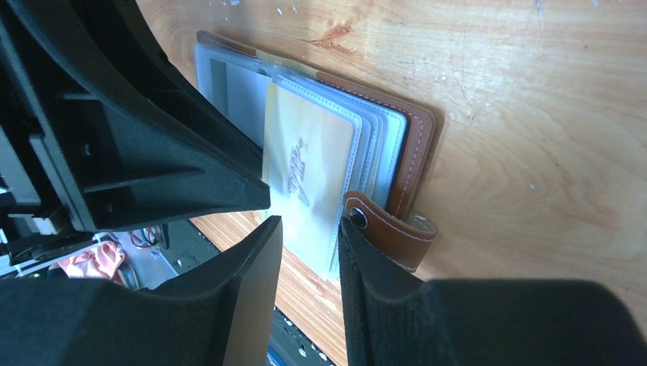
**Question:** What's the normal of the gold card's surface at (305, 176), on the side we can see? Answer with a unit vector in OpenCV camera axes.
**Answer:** [-0.68, 0.33, -0.65]

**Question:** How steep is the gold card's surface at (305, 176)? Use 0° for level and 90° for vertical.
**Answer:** 1°

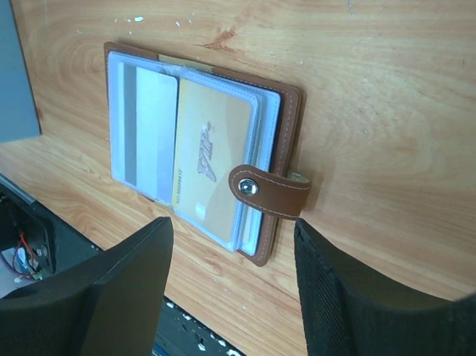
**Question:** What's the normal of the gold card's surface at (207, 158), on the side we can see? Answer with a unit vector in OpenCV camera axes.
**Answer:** [-0.66, 0.24, -0.71]

